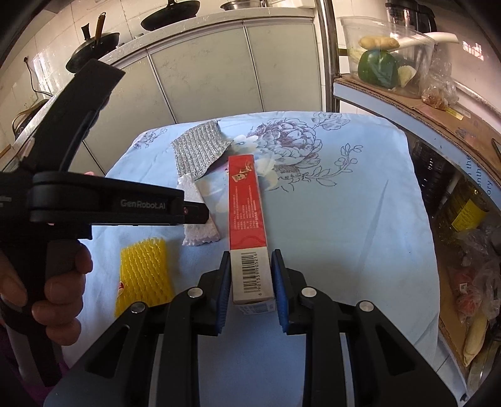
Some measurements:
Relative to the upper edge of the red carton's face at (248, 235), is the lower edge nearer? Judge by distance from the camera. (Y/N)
Y

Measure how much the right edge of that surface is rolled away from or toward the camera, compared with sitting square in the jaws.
toward by 6°

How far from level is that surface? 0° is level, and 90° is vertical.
5°

